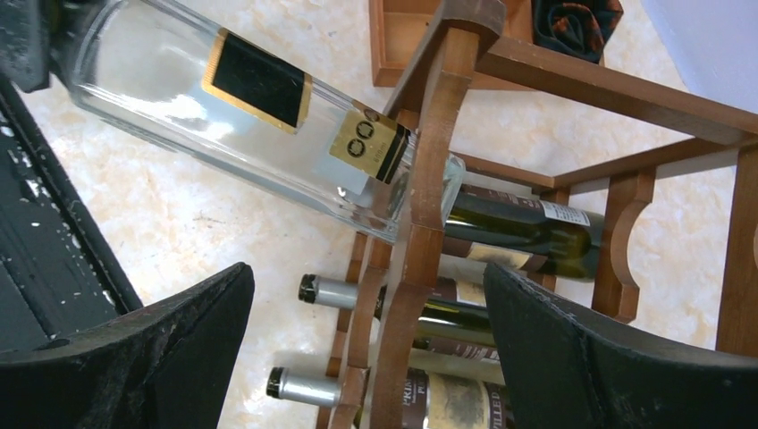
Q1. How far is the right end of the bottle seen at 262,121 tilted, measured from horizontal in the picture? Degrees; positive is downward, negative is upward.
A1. 26

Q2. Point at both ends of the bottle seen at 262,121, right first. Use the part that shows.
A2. 416,195 and 47,17

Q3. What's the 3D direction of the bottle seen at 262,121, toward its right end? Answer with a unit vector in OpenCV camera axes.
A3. [0.87, 0.40, 0.28]

